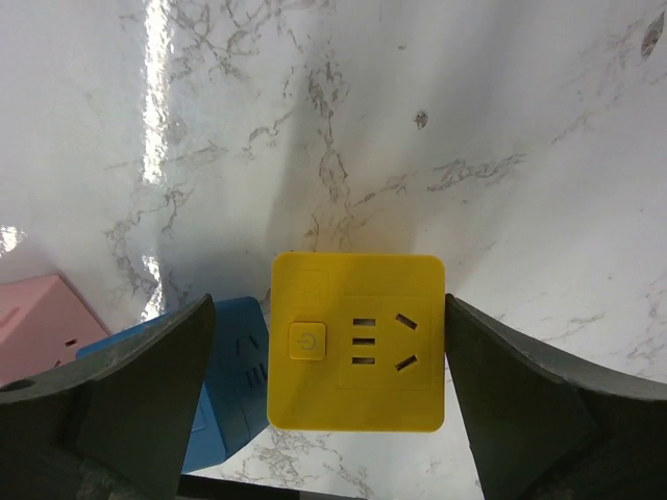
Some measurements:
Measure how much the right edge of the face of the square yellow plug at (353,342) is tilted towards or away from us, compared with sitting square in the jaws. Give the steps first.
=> Normal (right, down, forward): x=0.02, y=-0.10, z=-0.99
Line between the fingertips: x=1.00, y=-0.01, z=0.01
Result: 1 degree away.
